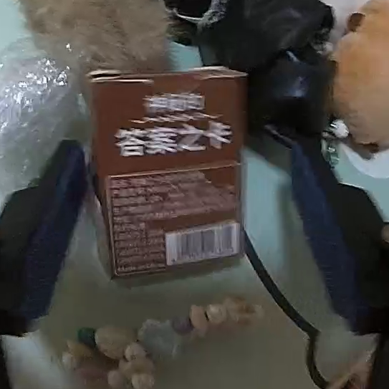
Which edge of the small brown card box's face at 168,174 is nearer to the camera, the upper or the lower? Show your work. Normal (right, down, forward): [0.34, 0.31, -0.89]
Result: upper
